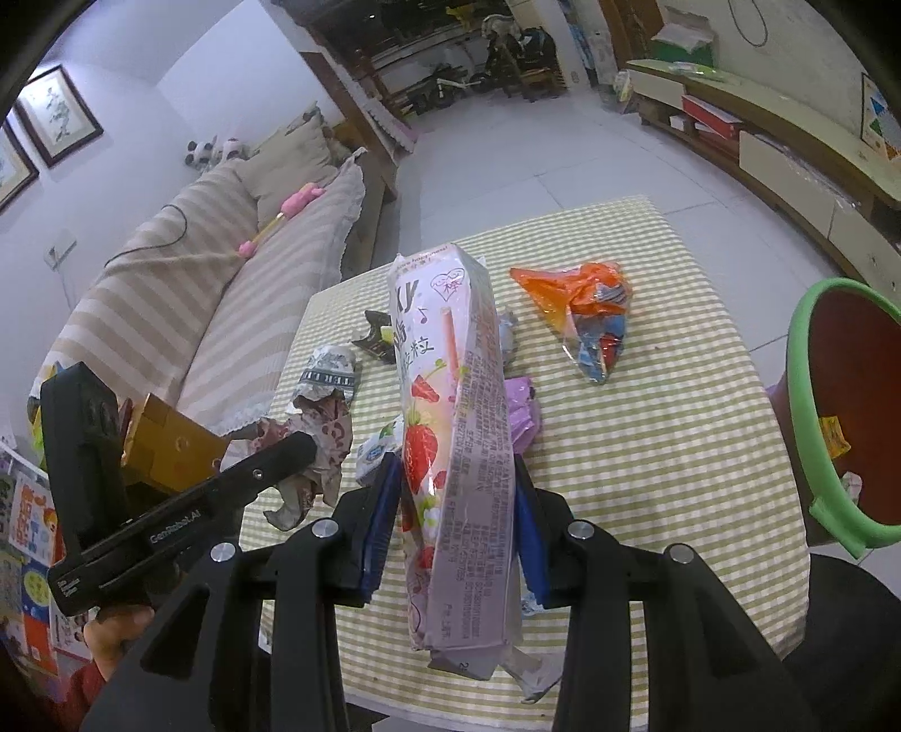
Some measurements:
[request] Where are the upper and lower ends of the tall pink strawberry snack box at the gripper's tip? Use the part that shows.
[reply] column 437, row 245 and column 469, row 654
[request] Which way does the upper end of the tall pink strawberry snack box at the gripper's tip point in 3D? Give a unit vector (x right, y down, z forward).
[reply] (-0.07, -0.86, 0.50)
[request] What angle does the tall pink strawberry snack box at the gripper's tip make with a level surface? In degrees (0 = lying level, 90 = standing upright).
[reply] 7 degrees
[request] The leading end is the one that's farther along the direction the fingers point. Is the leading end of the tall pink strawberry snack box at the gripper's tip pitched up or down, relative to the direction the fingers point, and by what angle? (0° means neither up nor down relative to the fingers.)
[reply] 47 degrees up
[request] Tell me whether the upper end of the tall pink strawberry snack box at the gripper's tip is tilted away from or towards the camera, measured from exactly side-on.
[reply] Away from the camera
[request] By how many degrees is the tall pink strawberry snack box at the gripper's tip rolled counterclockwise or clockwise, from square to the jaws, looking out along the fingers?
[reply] 6 degrees counterclockwise
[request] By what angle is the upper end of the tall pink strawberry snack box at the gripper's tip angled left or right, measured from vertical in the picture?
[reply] 4 degrees left
